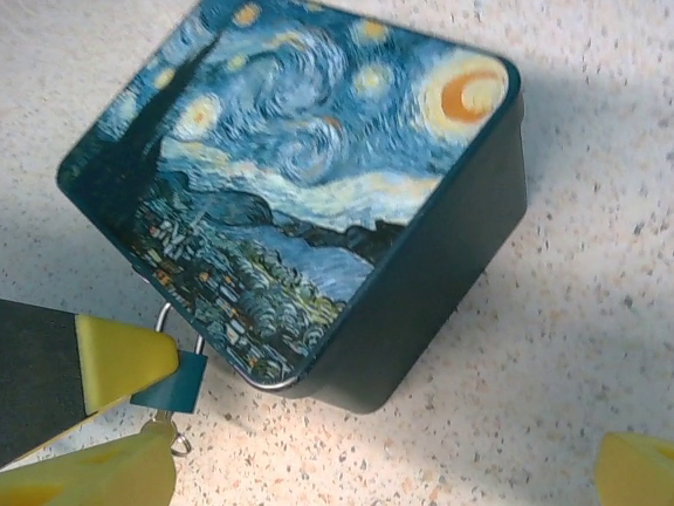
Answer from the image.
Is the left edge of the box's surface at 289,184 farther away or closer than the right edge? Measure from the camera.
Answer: farther away
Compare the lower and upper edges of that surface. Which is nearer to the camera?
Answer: lower
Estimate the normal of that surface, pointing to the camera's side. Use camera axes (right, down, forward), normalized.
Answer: (-0.41, -0.39, -0.83)
